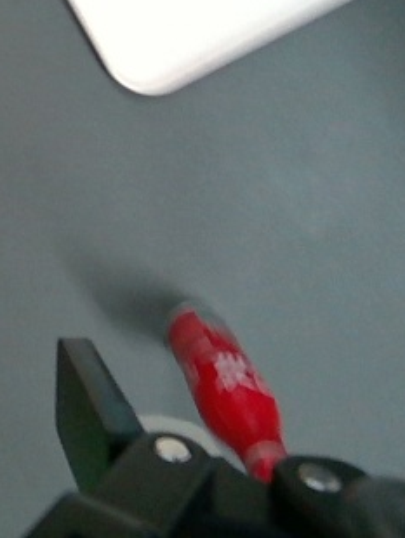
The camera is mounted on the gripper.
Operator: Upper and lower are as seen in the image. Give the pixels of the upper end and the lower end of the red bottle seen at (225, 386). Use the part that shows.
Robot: (178, 306) and (279, 476)
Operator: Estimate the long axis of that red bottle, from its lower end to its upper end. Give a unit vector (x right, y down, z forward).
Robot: x=-0.33, y=-0.52, z=0.79
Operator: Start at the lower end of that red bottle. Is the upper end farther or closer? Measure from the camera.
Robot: Farther.
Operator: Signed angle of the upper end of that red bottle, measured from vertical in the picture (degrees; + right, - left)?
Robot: -31
